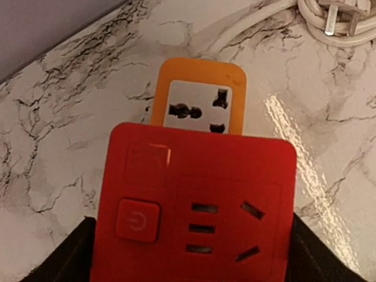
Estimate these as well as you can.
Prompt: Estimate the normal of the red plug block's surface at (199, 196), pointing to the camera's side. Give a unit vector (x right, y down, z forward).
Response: [0.01, -0.11, -0.99]

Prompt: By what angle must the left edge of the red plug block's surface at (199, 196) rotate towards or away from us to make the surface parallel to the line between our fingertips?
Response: turn it away from us by 1°

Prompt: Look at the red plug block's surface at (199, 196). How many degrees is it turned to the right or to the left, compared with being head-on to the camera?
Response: to the right by 2°

